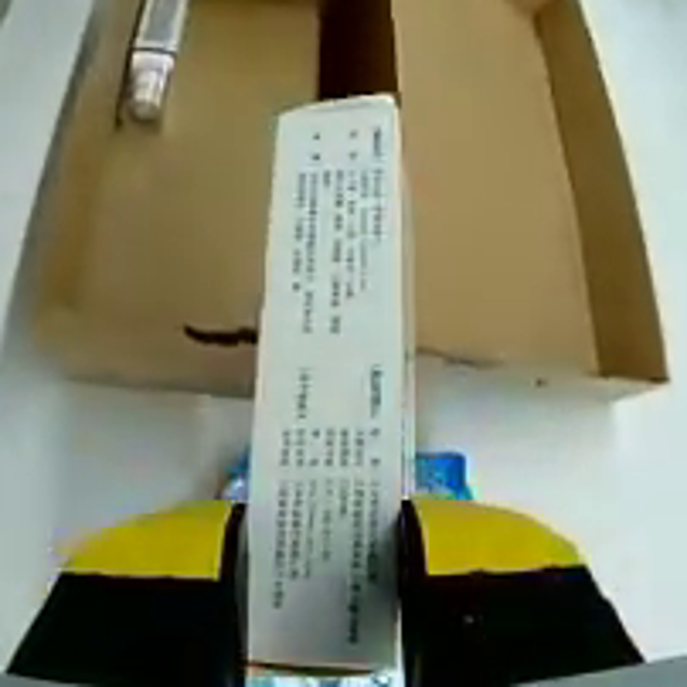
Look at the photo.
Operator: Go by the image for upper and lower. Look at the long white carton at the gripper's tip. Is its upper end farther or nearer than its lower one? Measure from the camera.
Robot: Farther.
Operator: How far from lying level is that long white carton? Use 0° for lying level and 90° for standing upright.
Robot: 4°.
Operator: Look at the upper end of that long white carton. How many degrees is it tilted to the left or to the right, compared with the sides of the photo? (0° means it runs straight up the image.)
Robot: To the right by 3°.
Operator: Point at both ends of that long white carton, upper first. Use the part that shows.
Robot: (345, 95) and (316, 668)
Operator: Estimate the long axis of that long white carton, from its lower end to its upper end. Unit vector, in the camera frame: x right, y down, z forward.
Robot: (0.04, -0.95, 0.31)
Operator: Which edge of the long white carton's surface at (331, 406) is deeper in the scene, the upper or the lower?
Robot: The upper edge.
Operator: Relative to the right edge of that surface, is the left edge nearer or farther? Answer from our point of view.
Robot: Farther.
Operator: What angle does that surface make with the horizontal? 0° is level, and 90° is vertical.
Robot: 19°.
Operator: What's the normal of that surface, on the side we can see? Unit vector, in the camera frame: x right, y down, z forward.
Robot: (-0.15, -0.31, -0.94)
